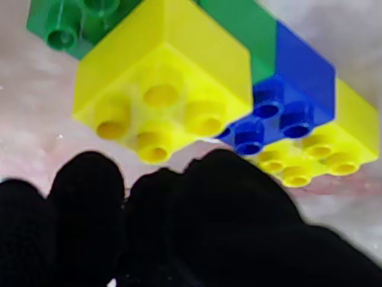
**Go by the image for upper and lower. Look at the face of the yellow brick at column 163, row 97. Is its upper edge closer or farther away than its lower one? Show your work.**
Normal (right, down, forward): [0.13, 0.69, -0.71]
Result: closer

